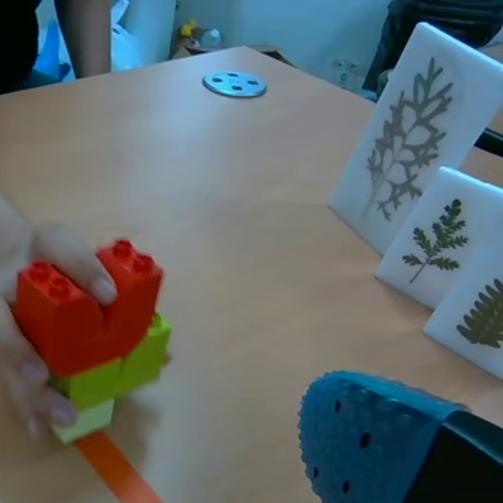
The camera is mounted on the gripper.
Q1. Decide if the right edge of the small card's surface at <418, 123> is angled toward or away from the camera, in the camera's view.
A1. toward

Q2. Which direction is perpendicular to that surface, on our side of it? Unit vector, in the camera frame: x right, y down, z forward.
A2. [-0.78, 0.01, -0.63]

